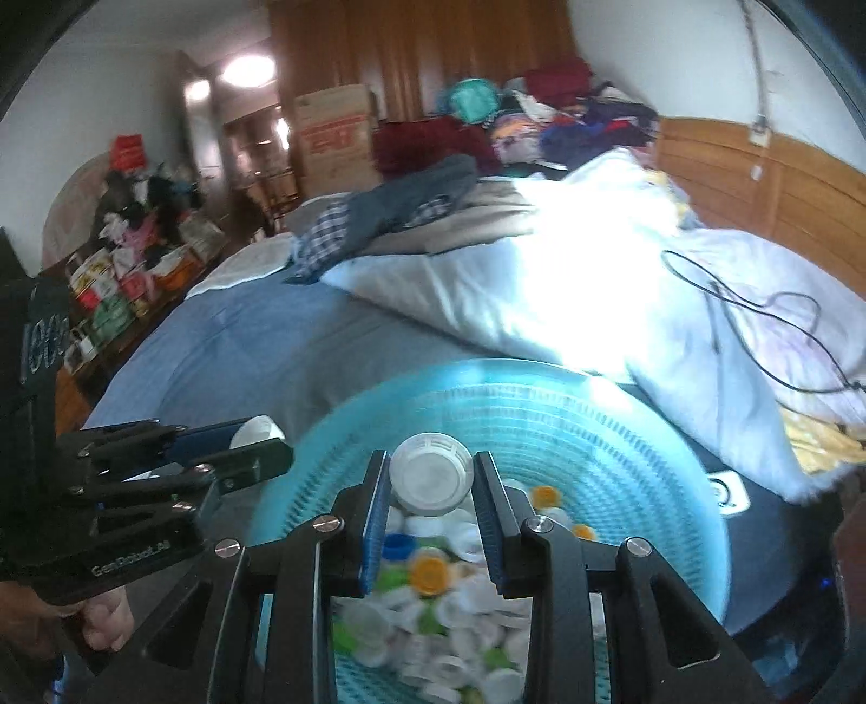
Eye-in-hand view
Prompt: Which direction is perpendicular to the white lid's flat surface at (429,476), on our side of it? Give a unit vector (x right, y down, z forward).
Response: [-0.04, -0.37, -0.93]

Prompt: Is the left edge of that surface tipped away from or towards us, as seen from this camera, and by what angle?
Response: 3° away from us

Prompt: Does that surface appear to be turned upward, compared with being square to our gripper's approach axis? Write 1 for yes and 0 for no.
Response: 1

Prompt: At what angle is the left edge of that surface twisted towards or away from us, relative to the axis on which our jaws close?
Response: 3° away from us

